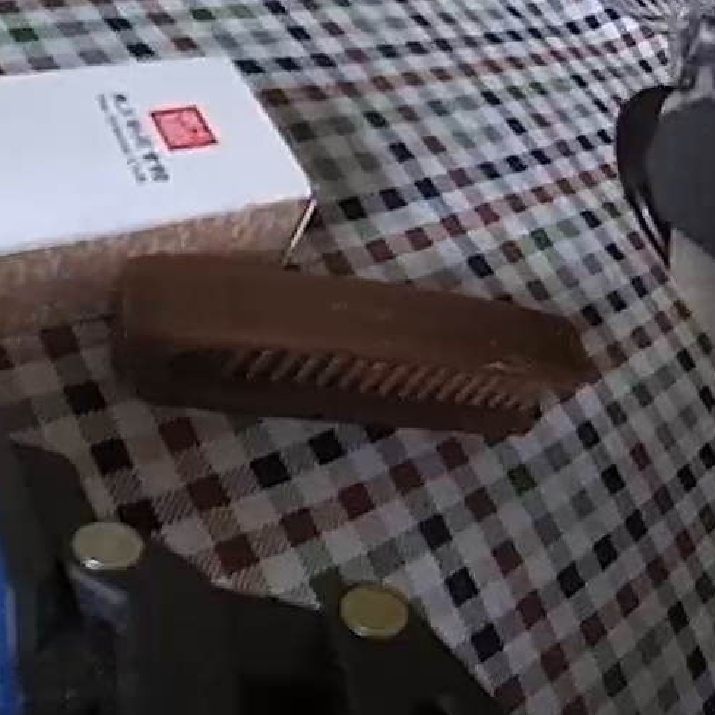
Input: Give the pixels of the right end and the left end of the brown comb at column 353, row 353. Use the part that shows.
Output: column 589, row 385 and column 113, row 313
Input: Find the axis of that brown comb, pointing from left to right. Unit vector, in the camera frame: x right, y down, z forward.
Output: (0.89, 0.15, 0.44)
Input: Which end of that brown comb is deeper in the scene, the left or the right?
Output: the right end
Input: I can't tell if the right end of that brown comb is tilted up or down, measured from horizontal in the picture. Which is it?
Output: down
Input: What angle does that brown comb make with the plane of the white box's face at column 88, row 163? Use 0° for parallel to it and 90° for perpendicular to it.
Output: 1°
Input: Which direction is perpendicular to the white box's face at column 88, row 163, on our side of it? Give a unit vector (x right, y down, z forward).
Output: (0.44, -0.50, -0.75)
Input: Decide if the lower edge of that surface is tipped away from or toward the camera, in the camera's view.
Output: toward the camera
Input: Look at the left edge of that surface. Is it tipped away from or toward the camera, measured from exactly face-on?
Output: toward the camera
